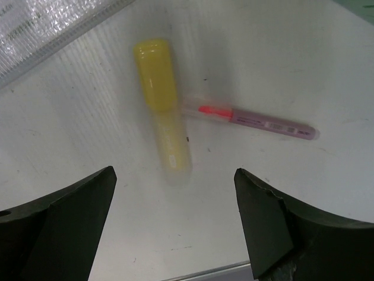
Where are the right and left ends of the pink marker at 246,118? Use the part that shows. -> 317,134 and 182,105
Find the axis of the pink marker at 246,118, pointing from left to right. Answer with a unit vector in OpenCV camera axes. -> x=0.97, y=0.18, z=0.17
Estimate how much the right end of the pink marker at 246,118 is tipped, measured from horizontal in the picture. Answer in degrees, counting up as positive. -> -12
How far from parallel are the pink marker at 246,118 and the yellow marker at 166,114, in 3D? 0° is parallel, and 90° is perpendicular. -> 68°
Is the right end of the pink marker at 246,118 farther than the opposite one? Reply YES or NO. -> YES
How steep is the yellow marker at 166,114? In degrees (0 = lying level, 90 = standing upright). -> 6°
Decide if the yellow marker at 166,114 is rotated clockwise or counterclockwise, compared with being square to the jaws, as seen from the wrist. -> Counterclockwise
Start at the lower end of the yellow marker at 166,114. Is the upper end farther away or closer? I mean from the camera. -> Closer
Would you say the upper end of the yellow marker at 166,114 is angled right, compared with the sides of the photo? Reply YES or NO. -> NO
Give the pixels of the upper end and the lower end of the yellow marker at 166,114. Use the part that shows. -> 150,40 and 180,182
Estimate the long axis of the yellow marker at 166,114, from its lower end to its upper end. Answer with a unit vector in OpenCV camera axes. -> x=-0.13, y=-0.80, z=-0.58
